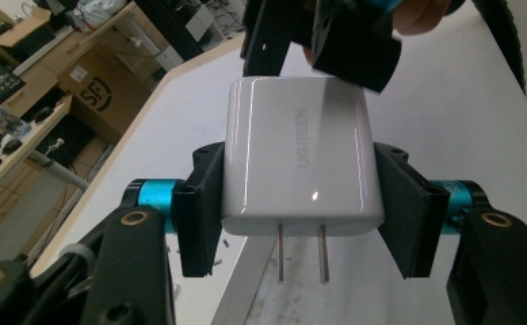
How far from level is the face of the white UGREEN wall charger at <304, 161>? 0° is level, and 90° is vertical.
35°

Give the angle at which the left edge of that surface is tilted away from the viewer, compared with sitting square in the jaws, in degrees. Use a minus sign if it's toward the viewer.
2

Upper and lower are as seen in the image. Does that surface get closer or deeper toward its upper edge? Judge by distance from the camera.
deeper

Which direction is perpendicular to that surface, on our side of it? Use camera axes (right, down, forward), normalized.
[-0.06, -0.38, -0.92]

